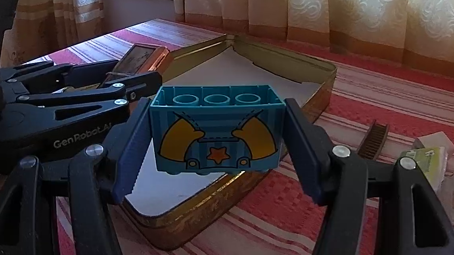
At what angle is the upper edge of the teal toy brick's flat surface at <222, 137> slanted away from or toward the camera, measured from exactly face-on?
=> toward by 24°
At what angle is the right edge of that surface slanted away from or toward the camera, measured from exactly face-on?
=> away by 3°
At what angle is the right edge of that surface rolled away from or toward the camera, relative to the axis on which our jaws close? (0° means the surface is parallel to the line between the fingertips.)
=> away by 1°
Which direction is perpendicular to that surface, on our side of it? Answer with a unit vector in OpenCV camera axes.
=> (0.07, 0.37, -0.93)
